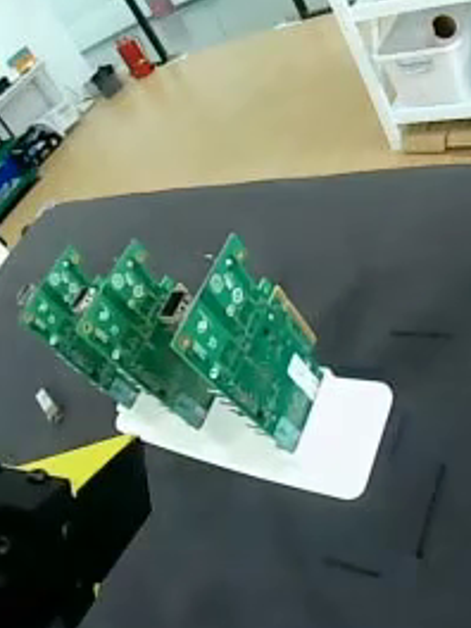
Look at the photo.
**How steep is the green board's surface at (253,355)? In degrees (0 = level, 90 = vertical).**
89 degrees

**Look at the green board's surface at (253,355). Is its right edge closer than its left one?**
nope

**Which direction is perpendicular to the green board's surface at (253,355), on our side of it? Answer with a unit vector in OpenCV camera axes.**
(0.75, 0.04, -0.66)

